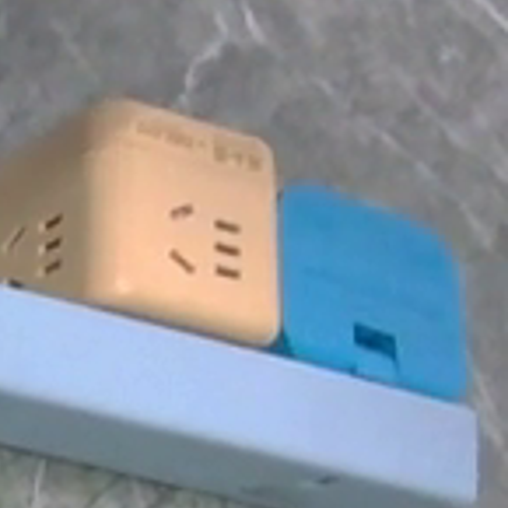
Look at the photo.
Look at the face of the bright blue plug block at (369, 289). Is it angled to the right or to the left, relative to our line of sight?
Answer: to the right
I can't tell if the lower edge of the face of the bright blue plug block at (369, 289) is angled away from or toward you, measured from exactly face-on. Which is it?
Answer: toward me
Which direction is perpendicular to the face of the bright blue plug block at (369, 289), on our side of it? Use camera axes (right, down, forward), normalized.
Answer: x=0.70, y=-0.37, z=-0.60
